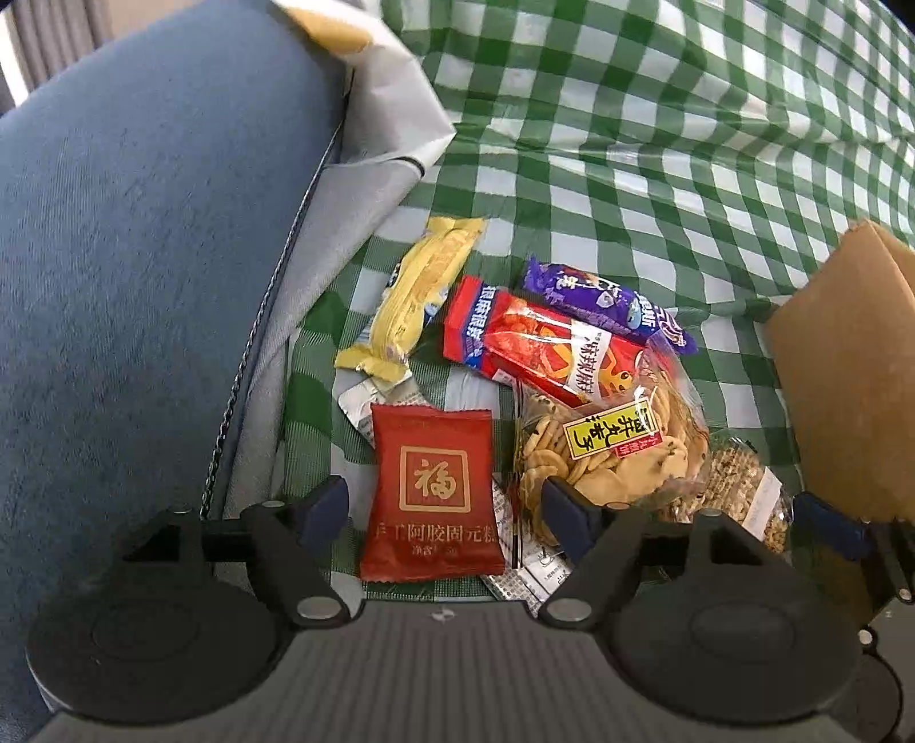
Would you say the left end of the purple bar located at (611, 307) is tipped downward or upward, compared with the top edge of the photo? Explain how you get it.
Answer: Ends: left (522, 274); right (698, 344)
Result: up
